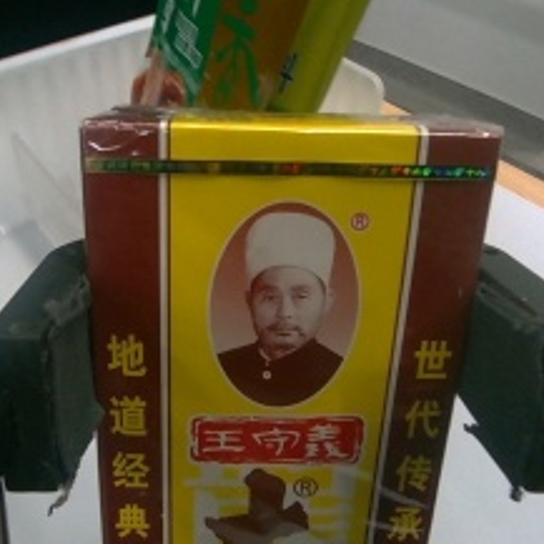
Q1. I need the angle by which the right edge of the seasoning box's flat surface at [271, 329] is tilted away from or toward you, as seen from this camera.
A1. away by 6 deg

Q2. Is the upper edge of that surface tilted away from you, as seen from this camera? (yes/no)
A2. no

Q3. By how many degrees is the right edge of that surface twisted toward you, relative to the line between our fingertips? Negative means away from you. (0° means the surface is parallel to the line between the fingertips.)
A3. 0

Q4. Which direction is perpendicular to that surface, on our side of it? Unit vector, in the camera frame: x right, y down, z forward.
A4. (0.09, 0.33, -0.94)

